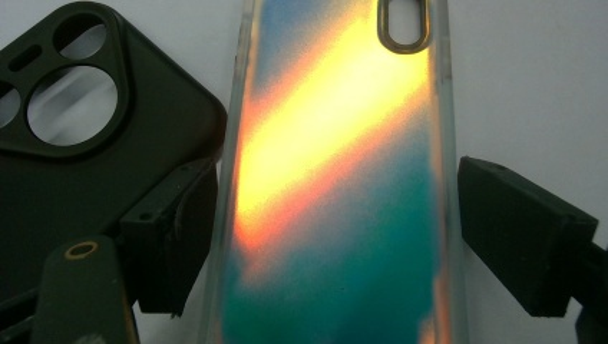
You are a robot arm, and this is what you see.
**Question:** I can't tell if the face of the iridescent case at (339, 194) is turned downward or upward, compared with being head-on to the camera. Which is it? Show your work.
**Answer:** Normal (right, down, forward): x=-0.01, y=-0.24, z=-0.97
Result: upward

